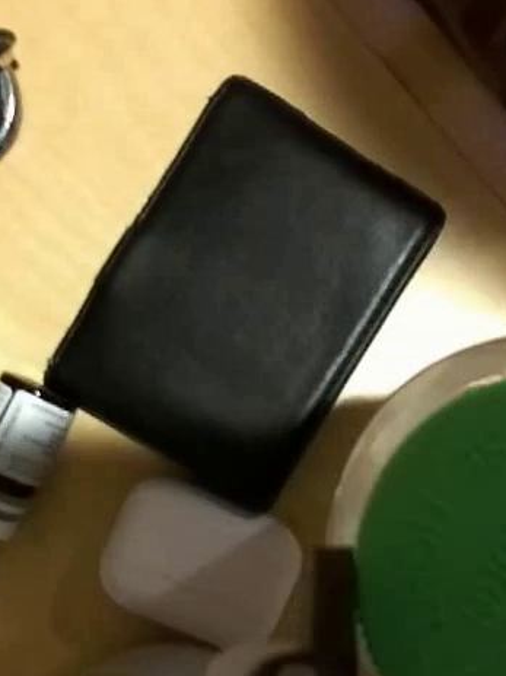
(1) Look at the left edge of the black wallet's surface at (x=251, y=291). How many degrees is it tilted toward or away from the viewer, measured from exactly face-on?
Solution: Away by 7°.
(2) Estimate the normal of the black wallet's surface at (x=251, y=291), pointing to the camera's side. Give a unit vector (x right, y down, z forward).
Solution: x=-0.11, y=-0.08, z=-0.99
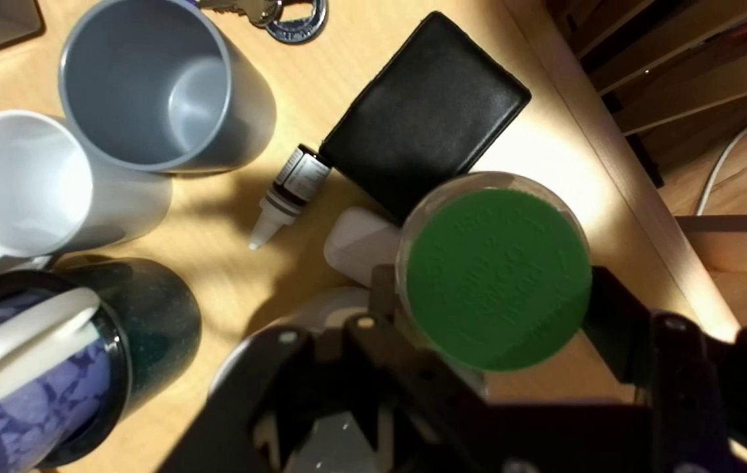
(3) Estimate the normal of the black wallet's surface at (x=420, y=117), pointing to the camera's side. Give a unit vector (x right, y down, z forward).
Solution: x=-0.18, y=0.08, z=-0.98
